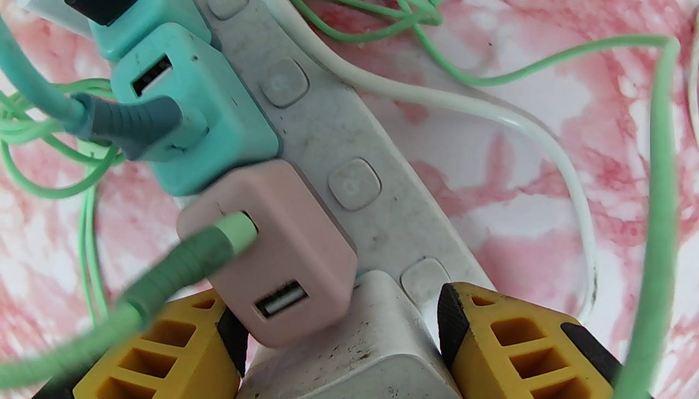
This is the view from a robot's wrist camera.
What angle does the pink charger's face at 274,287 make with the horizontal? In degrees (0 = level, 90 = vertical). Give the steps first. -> Normal (right, down, forward): x=0.09, y=0.17, z=-0.98
Up: x=-0.05, y=0.09, z=-0.99
Result: 9°
